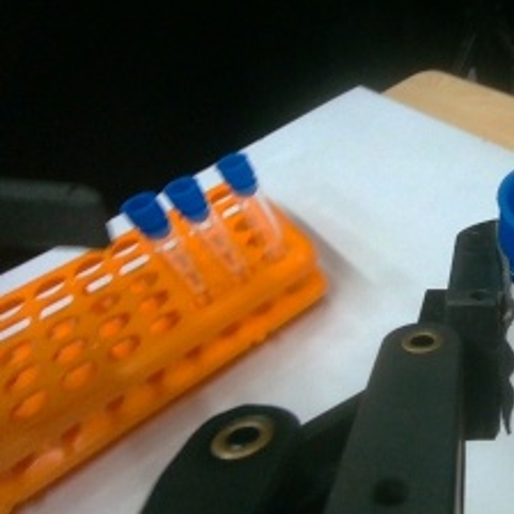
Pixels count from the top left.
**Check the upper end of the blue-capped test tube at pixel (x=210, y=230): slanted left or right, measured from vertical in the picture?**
Left.

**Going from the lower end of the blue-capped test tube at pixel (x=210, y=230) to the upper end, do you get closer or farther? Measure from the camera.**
Closer.

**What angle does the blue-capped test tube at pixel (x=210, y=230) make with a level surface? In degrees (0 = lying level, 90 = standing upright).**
80 degrees.

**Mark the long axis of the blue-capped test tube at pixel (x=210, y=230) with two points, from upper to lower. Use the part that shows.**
(x=174, y=180) and (x=244, y=277)

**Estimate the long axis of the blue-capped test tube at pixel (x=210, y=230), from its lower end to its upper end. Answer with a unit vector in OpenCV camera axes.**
[-0.36, -0.59, -0.72]

